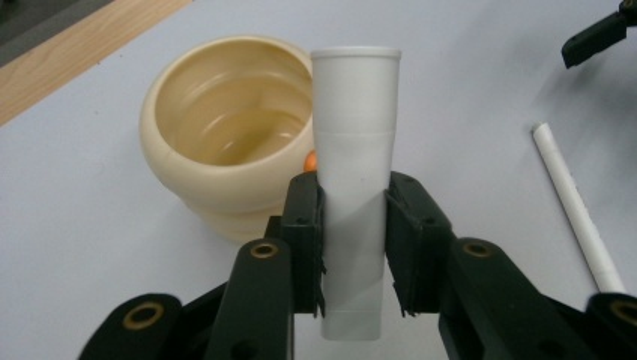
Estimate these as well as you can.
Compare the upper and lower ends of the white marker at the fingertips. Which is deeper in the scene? Lower
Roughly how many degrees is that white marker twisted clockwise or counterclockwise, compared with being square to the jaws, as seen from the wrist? CCW by 1 degree
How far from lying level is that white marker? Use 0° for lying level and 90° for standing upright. 39 degrees
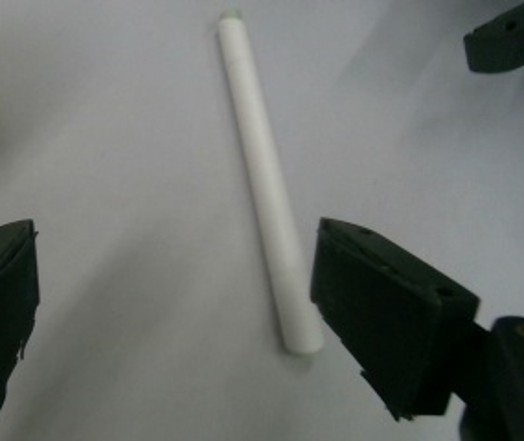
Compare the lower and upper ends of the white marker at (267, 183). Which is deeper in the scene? Upper
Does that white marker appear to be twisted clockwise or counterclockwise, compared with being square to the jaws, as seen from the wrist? CCW
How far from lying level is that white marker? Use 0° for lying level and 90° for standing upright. 1 degree
